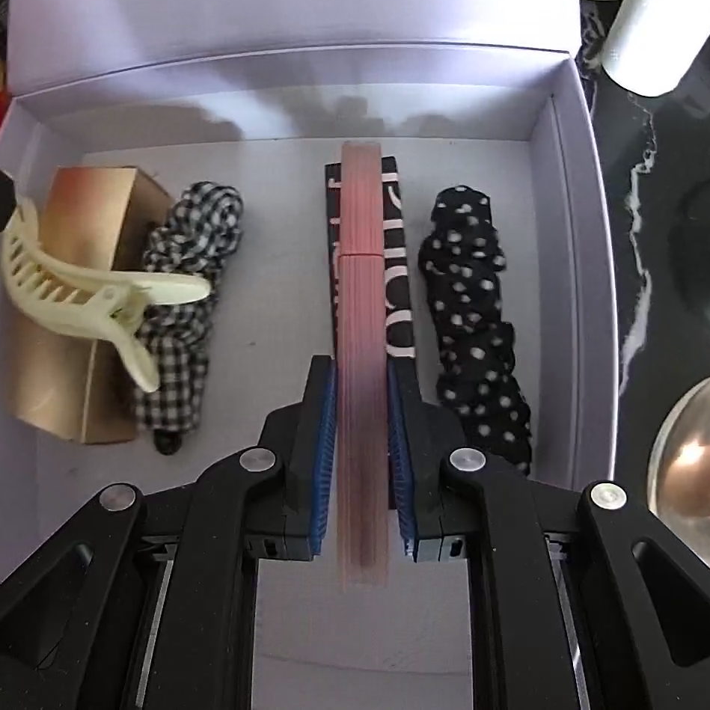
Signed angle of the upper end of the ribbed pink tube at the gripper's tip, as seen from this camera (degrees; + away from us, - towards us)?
2
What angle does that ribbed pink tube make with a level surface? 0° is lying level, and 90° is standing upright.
0 degrees.
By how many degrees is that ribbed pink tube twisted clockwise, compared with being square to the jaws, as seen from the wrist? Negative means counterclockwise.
-1
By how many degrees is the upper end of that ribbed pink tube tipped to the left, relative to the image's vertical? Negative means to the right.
1
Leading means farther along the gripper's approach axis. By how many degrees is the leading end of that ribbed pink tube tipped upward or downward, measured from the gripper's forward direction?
59 degrees up.
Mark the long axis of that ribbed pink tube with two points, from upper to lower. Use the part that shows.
(x=359, y=143) and (x=363, y=586)
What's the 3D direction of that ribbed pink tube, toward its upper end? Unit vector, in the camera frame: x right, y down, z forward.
[-0.01, -1.00, 0.06]
